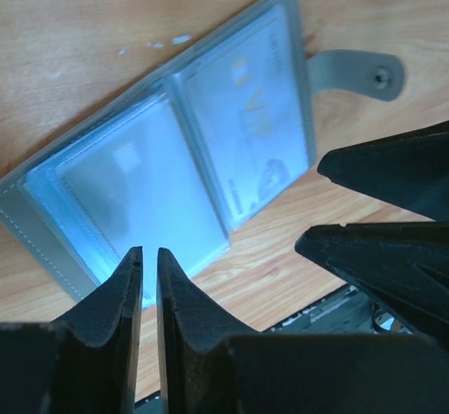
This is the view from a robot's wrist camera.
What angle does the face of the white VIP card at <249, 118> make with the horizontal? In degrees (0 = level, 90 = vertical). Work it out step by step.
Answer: Normal (right, down, forward): [0.65, 0.37, -0.66]
Up: [0.65, 0.40, -0.65]
Result: 2°
